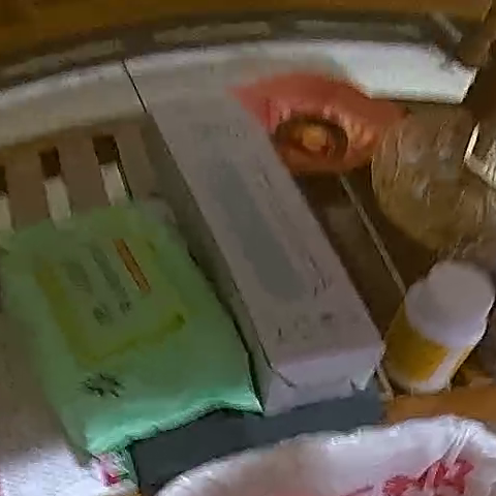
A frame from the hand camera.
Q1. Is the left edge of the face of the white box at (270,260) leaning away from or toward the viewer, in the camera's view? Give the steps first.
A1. Normal (right, down, forward): (0.10, -0.68, -0.73)
Result: Toward the viewer

